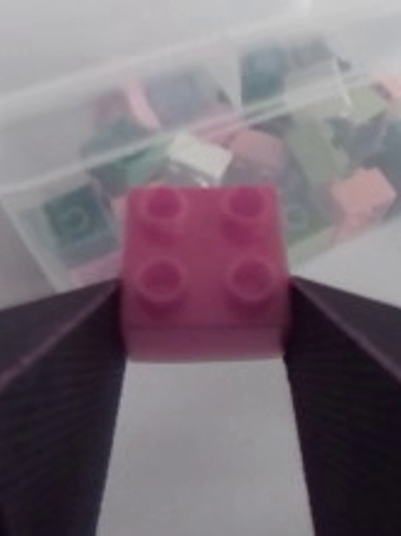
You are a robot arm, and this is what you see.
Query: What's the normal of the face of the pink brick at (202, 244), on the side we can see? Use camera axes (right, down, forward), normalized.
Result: [0.00, -0.30, -0.95]
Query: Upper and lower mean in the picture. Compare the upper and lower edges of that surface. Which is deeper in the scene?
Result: Upper.
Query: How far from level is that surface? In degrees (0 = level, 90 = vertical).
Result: 13°.
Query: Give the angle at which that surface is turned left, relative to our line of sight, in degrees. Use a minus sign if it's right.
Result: 0
